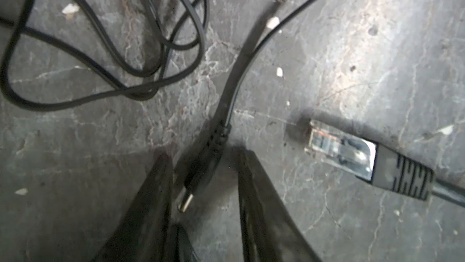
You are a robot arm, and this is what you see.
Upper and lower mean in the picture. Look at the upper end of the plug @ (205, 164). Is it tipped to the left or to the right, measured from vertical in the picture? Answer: right
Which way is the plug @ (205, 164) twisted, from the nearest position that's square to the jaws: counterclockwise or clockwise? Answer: CW
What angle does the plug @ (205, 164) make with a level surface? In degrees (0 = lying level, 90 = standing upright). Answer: 3 degrees
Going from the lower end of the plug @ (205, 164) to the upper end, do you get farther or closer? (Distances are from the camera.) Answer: closer
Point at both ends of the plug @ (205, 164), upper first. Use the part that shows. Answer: (227, 123) and (179, 211)
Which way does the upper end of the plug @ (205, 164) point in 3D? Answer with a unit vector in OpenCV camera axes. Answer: [0.50, -0.77, -0.39]
